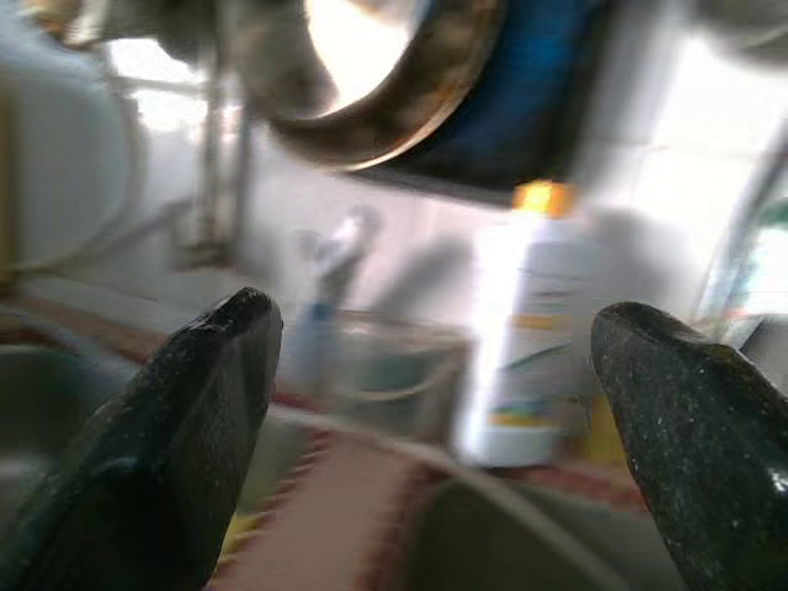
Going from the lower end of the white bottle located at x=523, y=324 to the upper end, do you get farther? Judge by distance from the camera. No
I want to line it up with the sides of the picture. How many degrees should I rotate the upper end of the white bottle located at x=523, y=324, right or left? Turn it 7° left
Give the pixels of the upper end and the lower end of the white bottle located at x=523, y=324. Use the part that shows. x=540, y=181 and x=504, y=470
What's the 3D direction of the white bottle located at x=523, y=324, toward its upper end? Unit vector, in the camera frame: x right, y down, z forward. x=0.08, y=-0.99, z=-0.15
